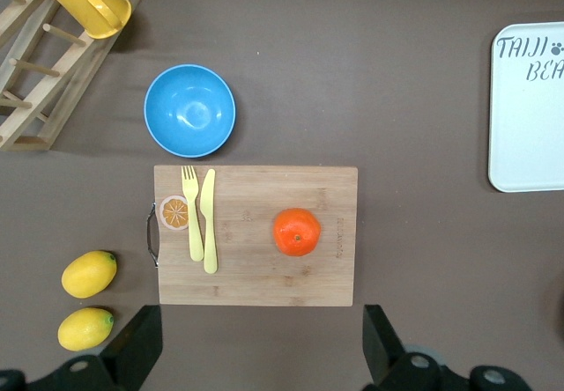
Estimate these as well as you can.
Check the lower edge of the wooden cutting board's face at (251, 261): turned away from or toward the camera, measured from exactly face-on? away
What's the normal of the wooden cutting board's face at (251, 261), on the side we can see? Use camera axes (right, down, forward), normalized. [0.00, 0.16, -0.99]
